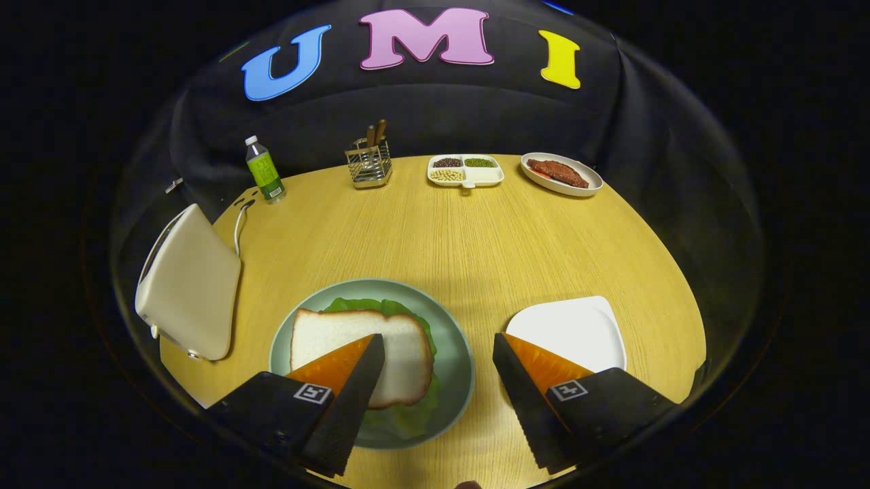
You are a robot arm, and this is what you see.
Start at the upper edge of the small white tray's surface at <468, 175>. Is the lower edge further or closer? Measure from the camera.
closer
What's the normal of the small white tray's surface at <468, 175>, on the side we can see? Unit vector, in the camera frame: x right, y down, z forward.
[-0.06, -0.67, -0.74]
